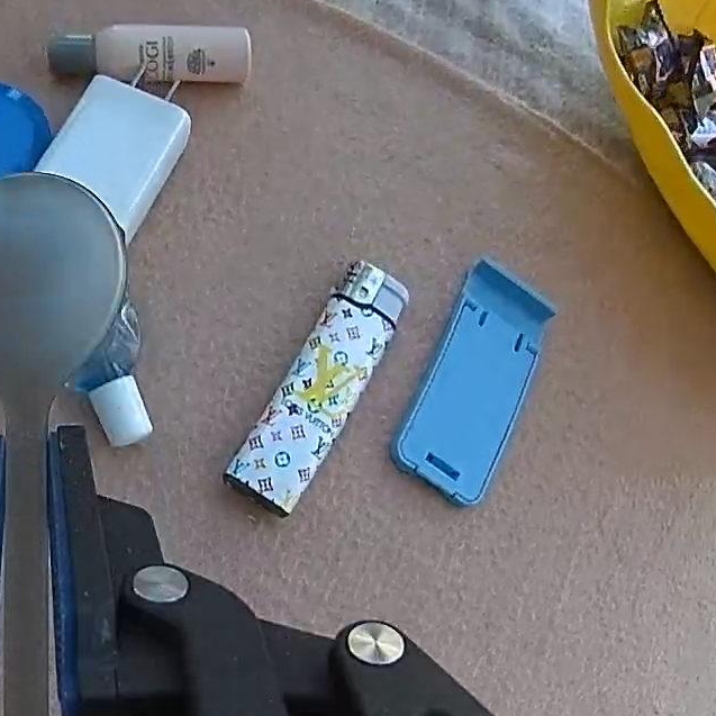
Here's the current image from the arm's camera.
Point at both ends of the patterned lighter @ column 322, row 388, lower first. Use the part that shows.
column 255, row 501 and column 383, row 271
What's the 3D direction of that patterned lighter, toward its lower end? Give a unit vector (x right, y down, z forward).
x=-0.43, y=0.80, z=-0.42
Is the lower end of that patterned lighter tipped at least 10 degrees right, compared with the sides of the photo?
No.
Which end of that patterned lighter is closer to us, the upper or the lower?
Lower.
